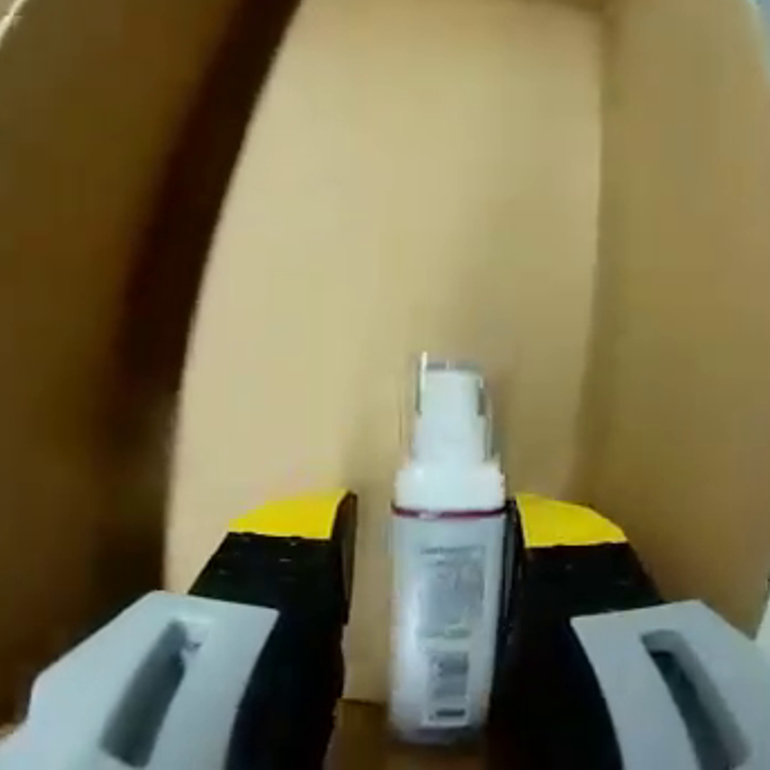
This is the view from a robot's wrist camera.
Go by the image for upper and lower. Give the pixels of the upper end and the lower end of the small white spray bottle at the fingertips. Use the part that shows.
(459, 356) and (431, 743)

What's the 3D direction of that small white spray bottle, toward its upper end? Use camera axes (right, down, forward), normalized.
x=0.10, y=-0.96, z=0.25

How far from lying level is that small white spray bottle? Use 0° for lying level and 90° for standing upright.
15 deg

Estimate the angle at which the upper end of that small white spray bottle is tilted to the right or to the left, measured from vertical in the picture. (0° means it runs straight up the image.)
to the right by 4 deg

